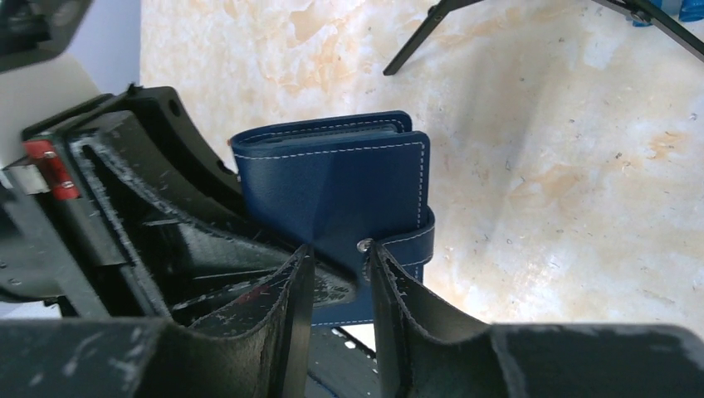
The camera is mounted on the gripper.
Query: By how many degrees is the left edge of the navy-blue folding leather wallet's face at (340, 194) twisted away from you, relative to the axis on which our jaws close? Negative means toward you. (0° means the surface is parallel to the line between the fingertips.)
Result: 0
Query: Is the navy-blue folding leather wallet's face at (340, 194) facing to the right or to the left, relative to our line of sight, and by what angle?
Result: 1° to the left
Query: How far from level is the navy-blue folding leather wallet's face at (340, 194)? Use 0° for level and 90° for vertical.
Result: 44°
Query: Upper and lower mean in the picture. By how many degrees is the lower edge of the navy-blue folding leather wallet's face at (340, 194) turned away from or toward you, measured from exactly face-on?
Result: 30° away from me
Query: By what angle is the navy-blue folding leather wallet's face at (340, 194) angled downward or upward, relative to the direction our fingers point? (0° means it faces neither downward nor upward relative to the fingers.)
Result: 19° upward
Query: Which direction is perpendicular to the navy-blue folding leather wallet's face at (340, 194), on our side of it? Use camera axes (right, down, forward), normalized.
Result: (0.01, 0.51, -0.86)
